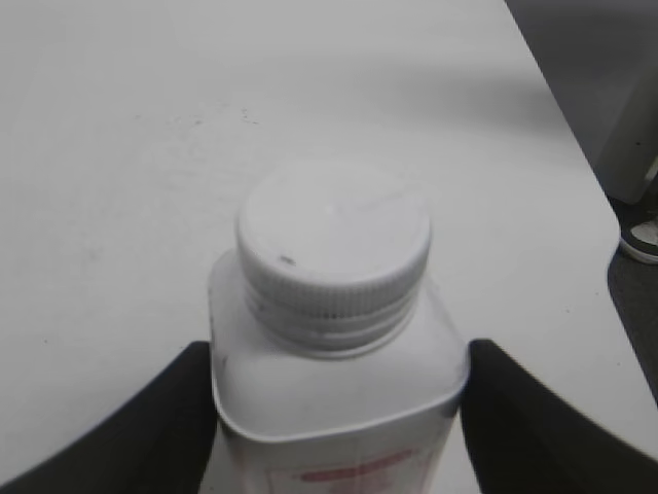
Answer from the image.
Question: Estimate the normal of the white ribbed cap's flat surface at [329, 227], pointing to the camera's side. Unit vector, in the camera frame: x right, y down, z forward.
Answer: [0.02, -0.70, -0.71]

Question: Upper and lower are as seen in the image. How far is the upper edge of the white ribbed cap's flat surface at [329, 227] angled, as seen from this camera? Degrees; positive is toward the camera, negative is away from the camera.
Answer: -47

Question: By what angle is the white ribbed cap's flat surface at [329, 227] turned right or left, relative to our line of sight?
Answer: right by 2°

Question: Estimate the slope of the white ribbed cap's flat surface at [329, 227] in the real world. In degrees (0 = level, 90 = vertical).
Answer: 1°

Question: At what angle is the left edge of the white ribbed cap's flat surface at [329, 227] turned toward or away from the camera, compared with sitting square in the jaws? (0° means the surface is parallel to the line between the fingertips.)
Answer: toward the camera by 1°

